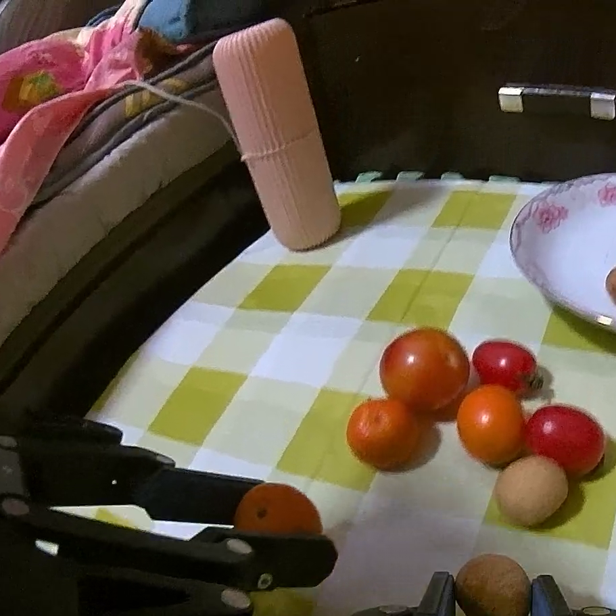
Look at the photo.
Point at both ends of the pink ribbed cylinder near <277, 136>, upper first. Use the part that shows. <242, 29> and <317, 245>
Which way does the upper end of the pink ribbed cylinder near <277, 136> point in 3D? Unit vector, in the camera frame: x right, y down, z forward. [-0.36, -0.75, -0.56]
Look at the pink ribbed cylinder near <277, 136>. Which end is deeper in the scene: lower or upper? Lower.
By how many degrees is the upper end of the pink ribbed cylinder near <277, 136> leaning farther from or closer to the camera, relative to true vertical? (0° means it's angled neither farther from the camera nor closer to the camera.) 1° closer.
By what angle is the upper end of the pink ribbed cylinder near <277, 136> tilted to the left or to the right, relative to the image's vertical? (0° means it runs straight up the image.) 19° left.
